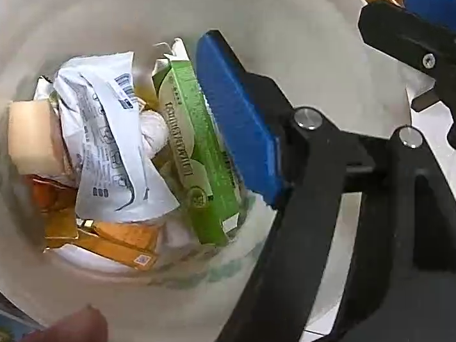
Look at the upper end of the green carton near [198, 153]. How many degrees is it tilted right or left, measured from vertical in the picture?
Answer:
Left by 16 degrees
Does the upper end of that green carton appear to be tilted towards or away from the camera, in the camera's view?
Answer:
Towards
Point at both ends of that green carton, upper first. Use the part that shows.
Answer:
[169, 59] and [223, 246]
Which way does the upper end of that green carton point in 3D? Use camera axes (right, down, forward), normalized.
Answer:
[-0.29, -0.93, -0.21]
